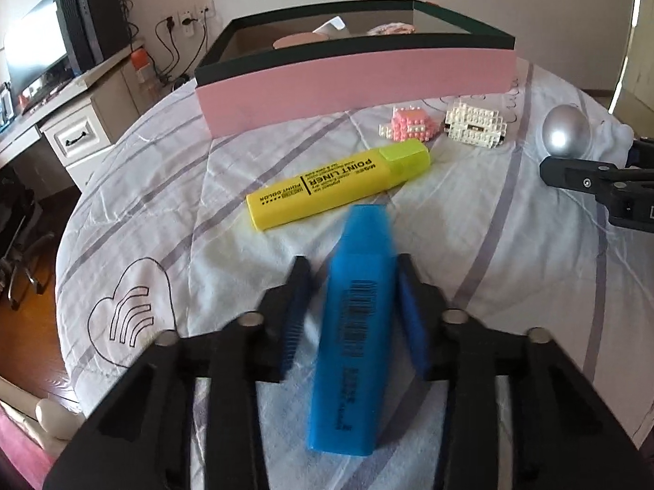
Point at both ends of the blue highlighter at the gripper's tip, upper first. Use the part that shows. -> column 371, row 204 and column 337, row 454
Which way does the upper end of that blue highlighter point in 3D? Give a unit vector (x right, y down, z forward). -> (0.18, -0.87, 0.47)
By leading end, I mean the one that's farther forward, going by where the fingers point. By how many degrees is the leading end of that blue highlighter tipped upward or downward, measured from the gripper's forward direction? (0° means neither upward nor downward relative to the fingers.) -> upward by 35 degrees
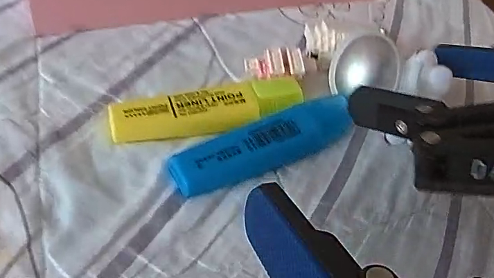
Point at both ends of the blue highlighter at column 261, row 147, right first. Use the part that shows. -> column 349, row 108 and column 171, row 181
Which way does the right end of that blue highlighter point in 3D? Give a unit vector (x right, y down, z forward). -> (0.84, -0.30, 0.45)
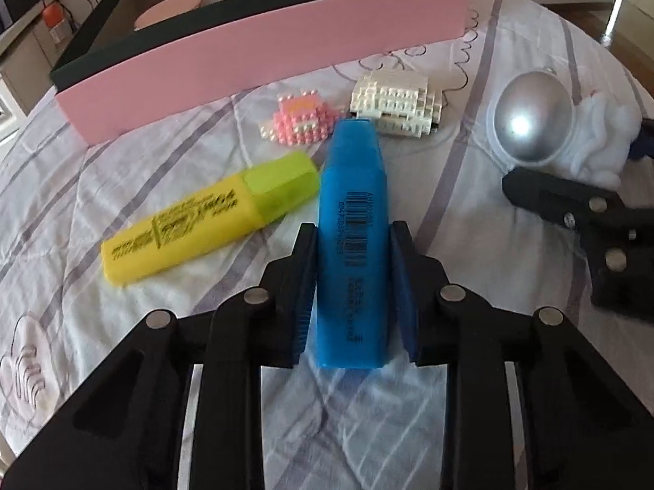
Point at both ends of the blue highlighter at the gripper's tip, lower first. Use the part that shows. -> column 353, row 369 and column 356, row 118
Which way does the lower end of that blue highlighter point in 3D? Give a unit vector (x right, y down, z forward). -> (-0.04, 0.97, -0.26)
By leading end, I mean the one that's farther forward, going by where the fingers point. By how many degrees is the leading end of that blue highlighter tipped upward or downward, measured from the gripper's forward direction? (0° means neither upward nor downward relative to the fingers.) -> upward by 43 degrees
